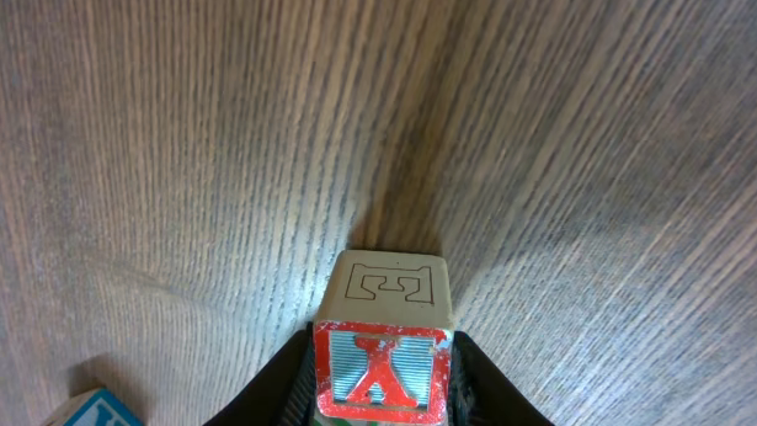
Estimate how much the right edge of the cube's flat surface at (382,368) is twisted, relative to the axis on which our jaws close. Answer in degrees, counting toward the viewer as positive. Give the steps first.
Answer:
Normal (right, down, forward): (-0.09, 0.33, -0.94)
Line between the fingertips: (1.00, 0.01, -0.02)
Result: 4
